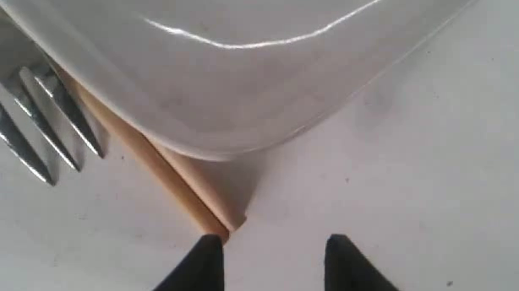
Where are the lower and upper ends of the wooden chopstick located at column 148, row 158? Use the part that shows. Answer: column 227, row 238 and column 59, row 68
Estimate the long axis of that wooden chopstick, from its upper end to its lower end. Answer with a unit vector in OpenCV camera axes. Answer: [0.67, 0.73, 0.13]
